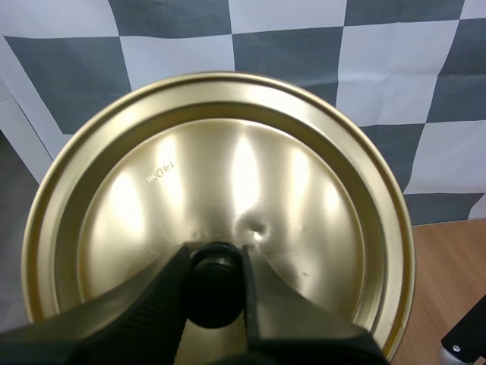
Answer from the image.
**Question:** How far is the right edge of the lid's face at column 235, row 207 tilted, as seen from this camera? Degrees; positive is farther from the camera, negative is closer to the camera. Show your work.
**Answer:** Normal (right, down, forward): x=0.01, y=-0.05, z=-1.00
Result: -1

